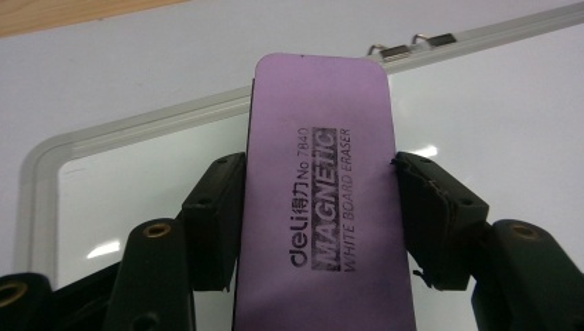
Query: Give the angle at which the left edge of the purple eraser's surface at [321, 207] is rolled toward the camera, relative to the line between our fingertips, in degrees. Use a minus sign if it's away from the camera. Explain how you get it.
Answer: Normal (right, down, forward): (0.06, -0.38, -0.92)
Line between the fingertips: (1.00, 0.00, 0.00)
Result: 3
